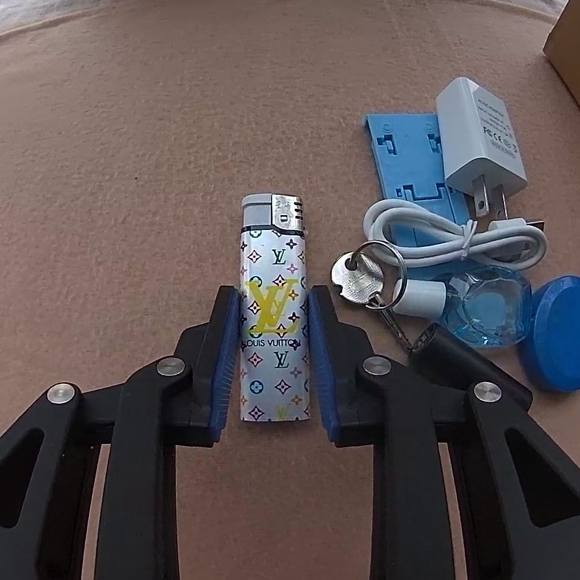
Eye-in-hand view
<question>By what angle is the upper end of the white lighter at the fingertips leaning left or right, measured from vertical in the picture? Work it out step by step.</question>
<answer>Ends: upper <271, 193>; lower <276, 422>
Result: Left by 1 deg.</answer>
